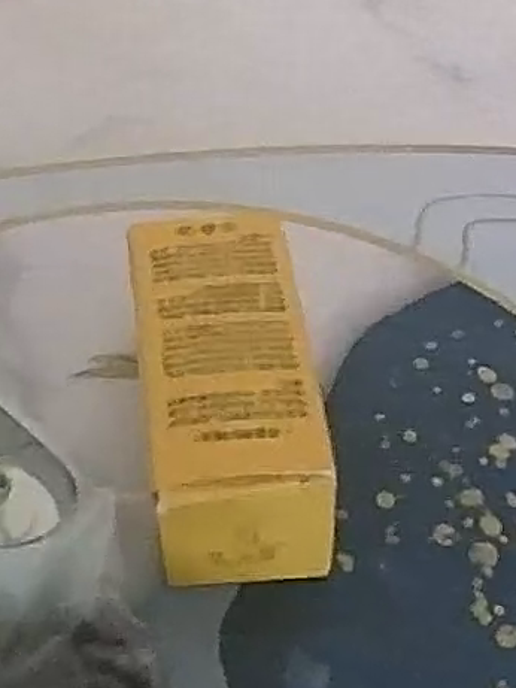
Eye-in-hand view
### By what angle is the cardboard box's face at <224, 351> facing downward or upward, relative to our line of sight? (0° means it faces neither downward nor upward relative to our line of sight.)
44° up

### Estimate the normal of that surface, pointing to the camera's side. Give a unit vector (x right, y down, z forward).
x=-0.02, y=-0.70, z=-0.71

